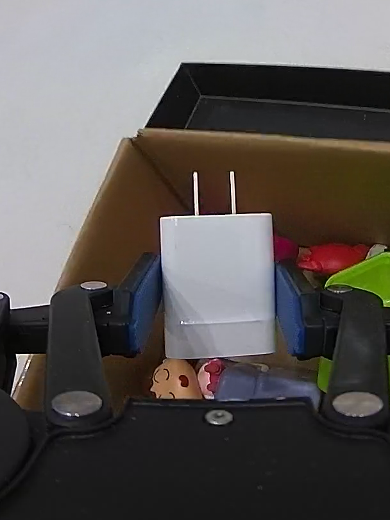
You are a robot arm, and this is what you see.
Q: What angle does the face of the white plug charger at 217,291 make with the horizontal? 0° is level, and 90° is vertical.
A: 33 deg.
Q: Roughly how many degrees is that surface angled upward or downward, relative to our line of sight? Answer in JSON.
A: {"direction": "down", "degrees": 9}
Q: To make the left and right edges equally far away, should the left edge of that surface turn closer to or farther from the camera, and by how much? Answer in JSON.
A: {"turn": "closer", "degrees": 1}
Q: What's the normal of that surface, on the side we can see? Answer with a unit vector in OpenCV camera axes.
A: x=-0.06, y=0.10, z=-0.99
